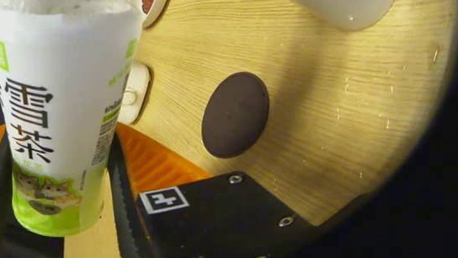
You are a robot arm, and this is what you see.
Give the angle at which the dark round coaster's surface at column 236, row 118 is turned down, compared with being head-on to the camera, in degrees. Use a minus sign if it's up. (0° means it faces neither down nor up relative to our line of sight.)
-2
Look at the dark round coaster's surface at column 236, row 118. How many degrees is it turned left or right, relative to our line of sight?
46° left
